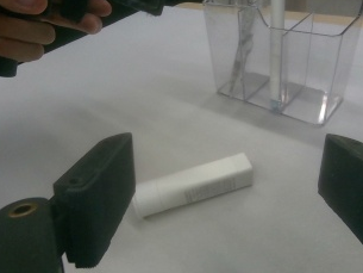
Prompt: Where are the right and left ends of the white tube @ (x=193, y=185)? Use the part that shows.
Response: (x=251, y=167) and (x=133, y=203)

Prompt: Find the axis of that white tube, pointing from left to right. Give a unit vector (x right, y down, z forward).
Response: (0.96, -0.25, 0.08)

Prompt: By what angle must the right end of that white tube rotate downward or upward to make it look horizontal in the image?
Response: Turn it 17° downward

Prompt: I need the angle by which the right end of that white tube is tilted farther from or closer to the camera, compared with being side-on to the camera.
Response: 4° farther from the camera

